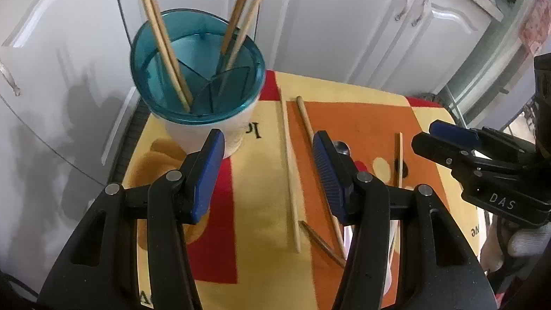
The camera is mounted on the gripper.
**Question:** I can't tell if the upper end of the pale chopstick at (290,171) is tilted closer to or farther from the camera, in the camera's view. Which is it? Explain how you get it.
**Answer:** Ends: upper (282,87); lower (297,253)
Axis, lower to upper (right, down, forward): x=-0.06, y=-0.92, z=0.38
Result: Farther

